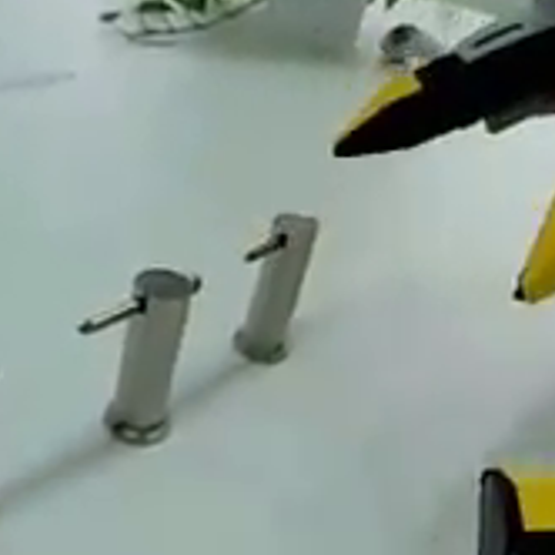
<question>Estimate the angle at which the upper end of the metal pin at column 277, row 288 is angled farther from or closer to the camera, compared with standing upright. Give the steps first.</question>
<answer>Ends: upper column 297, row 214; lower column 255, row 361
Axis, lower to upper (right, down, forward): x=0.24, y=-0.88, z=-0.41
Up: x=0.23, y=-0.84, z=-0.50
Result: 6 degrees farther from the camera</answer>
